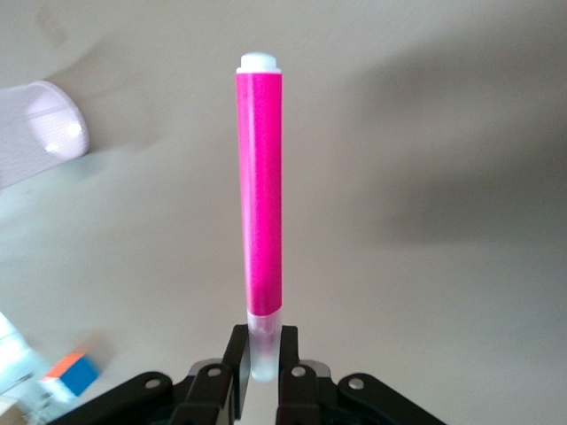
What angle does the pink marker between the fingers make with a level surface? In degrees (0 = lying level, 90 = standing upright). 11°
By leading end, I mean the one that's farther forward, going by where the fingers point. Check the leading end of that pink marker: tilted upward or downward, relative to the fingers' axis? Downward
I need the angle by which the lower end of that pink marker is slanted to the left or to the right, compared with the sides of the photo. To the right by 1°
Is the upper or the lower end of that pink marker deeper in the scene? The lower end
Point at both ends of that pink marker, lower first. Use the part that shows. 265,381 and 257,52
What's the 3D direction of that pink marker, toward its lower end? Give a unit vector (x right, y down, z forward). [0.00, 0.94, 0.35]
